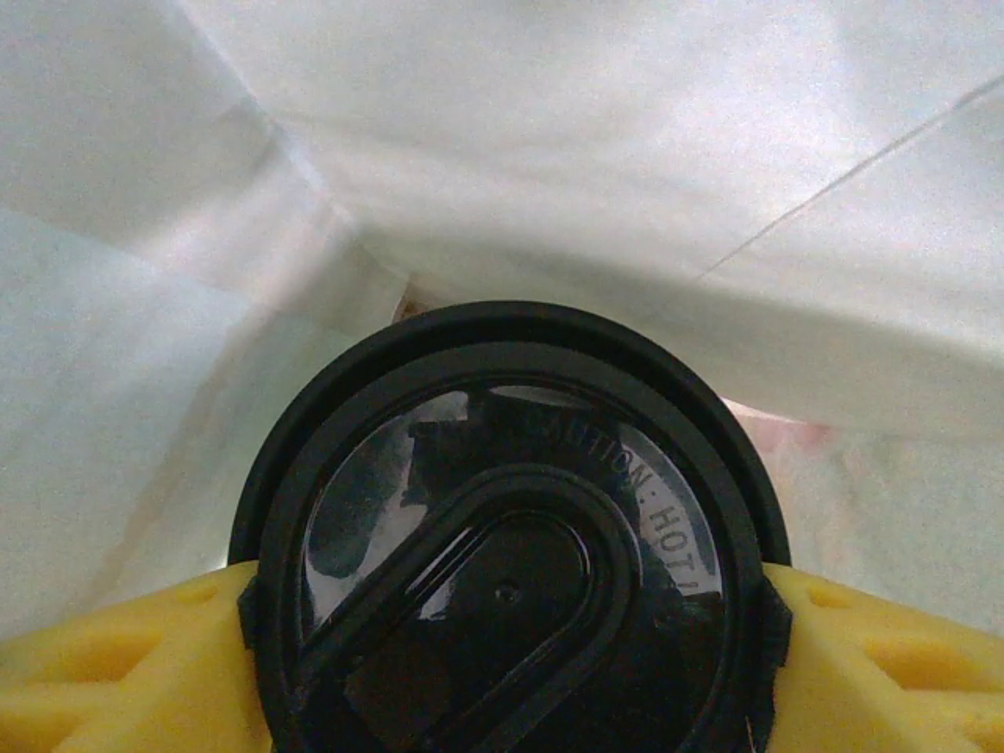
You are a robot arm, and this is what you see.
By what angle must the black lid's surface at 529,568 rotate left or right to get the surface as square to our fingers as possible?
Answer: Turn it left by 2°
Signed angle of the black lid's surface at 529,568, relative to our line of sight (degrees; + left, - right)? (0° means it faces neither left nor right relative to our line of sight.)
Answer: -3
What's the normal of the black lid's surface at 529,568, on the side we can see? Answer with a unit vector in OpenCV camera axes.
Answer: (0.01, -0.17, -0.99)
